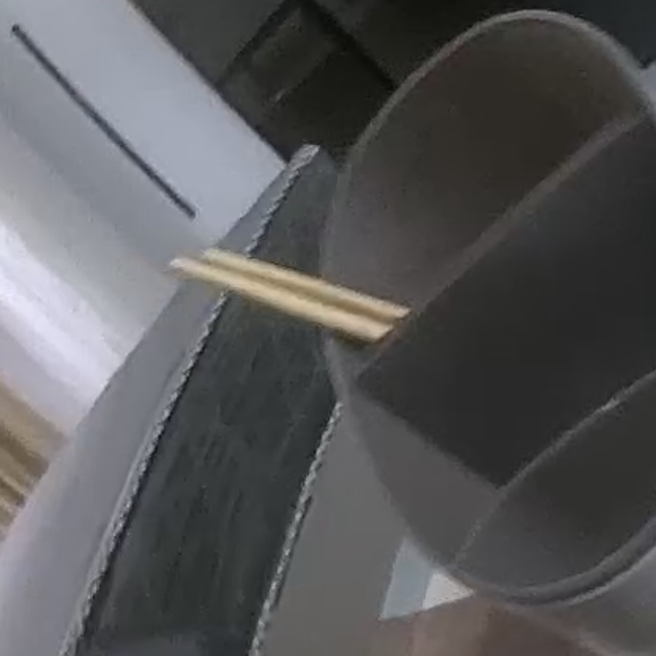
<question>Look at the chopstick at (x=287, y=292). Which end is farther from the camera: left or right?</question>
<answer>left</answer>
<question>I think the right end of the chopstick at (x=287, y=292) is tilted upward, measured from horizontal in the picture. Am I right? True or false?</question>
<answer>false</answer>
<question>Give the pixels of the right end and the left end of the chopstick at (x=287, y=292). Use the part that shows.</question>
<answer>(x=402, y=328) and (x=173, y=253)</answer>
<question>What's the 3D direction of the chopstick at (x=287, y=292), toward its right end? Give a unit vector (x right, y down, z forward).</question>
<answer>(0.96, 0.28, -0.10)</answer>
